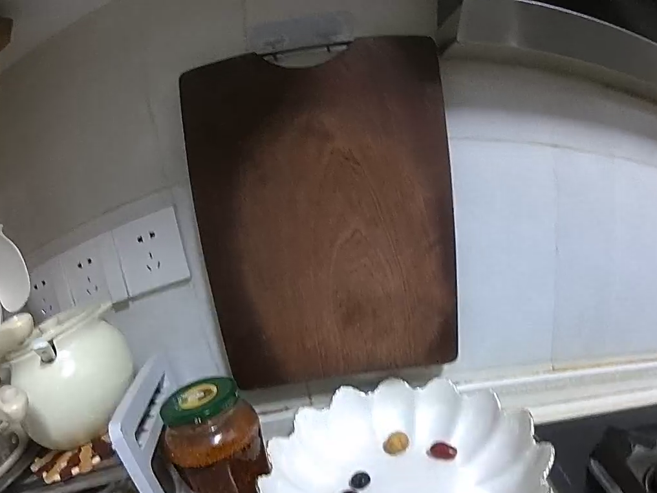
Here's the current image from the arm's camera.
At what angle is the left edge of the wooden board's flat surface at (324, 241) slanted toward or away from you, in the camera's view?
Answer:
1° away from me
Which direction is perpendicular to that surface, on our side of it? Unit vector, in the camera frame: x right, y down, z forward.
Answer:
x=-0.01, y=0.12, z=-0.99
